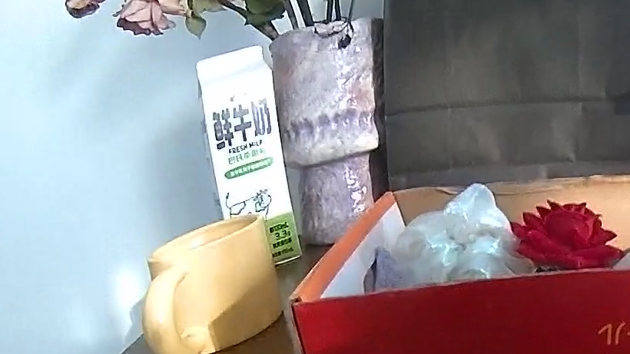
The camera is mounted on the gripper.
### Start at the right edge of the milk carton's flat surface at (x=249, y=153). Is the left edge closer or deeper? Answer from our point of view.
closer

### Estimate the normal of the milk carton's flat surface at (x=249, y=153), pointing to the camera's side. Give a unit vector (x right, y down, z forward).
(0.27, 0.03, -0.96)

